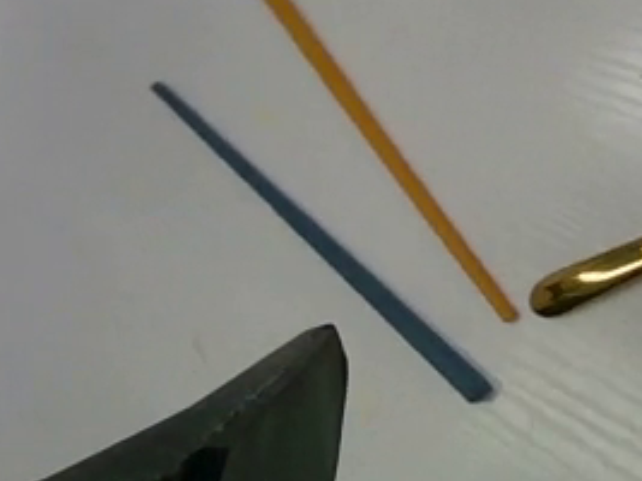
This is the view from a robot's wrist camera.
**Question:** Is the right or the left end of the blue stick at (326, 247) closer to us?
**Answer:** the right end

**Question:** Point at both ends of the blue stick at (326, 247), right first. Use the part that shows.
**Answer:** (487, 399) and (155, 84)

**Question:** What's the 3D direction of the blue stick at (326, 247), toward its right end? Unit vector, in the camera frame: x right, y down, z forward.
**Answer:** [0.58, 0.56, -0.60]

